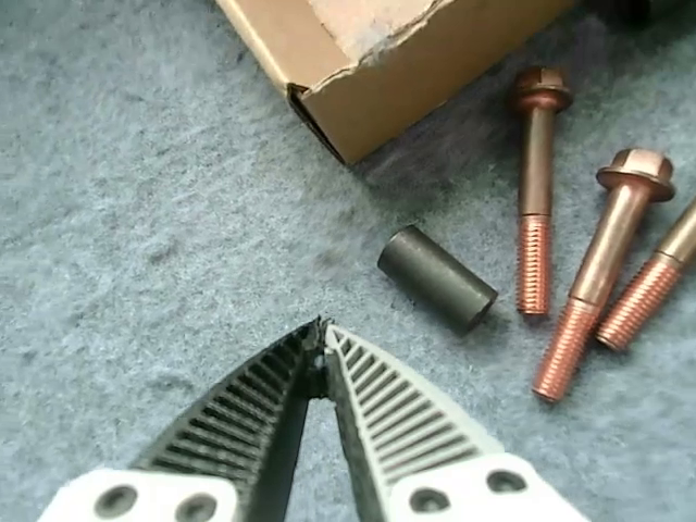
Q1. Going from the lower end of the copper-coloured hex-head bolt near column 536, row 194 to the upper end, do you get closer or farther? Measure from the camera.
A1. farther

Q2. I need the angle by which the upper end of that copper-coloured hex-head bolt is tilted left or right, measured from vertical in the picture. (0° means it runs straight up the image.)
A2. 3 deg right

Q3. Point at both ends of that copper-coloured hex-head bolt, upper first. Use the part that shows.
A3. column 542, row 66 and column 530, row 314

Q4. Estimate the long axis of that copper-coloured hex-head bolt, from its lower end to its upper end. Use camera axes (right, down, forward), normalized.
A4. x=0.09, y=-0.99, z=0.13

